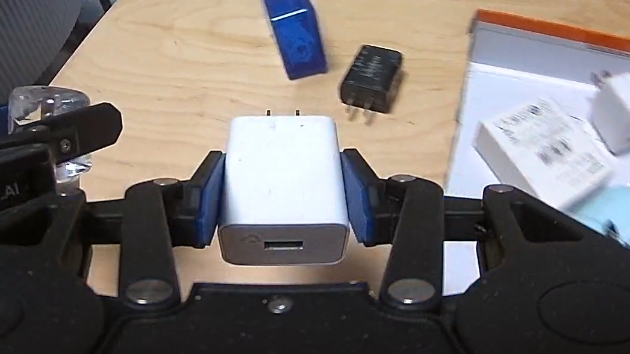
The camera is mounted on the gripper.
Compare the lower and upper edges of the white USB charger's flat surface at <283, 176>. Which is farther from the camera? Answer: upper
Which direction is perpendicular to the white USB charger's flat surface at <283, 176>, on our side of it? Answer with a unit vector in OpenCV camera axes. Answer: [0.03, -0.65, -0.76]
